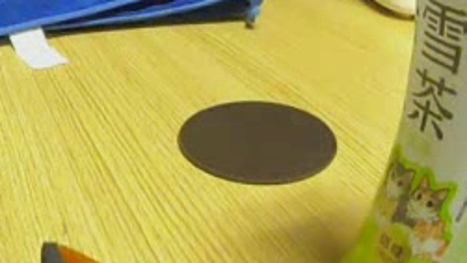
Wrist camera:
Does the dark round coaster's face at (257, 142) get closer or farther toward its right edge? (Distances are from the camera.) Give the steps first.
Normal (right, down, forward): x=0.10, y=-0.83, z=-0.54
Result: Farther.
